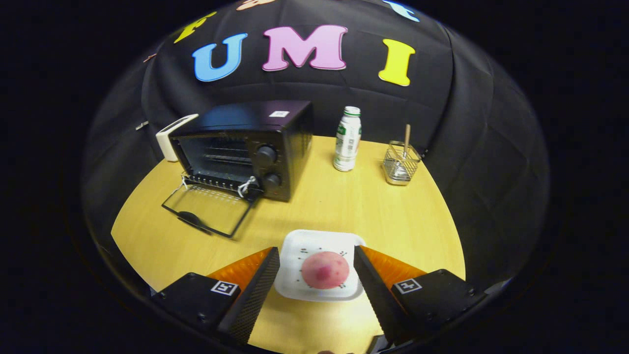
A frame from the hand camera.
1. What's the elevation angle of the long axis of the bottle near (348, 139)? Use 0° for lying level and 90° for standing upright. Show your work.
Ends: upper (352, 106); lower (343, 171)
Axis, lower to upper (right, down, forward): (0.02, -0.81, -0.59)
Up: (0.01, -0.75, -0.66)
Result: 84°.
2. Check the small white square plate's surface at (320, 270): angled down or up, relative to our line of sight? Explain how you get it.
Normal (right, down, forward): (0.01, -0.74, -0.67)
Result: Up.
